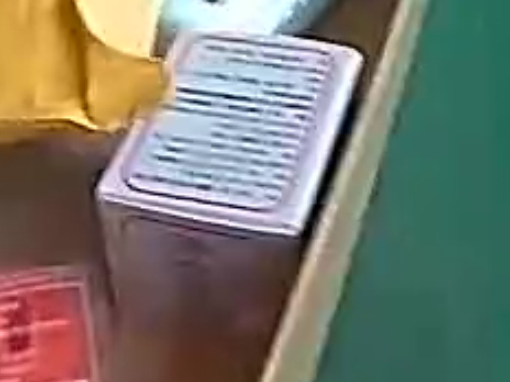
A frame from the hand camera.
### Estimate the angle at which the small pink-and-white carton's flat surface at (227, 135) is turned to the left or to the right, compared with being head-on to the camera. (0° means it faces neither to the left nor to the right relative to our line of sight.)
9° left

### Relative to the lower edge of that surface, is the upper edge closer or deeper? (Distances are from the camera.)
Deeper

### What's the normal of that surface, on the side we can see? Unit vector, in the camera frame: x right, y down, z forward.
x=-0.10, y=-0.68, z=-0.73

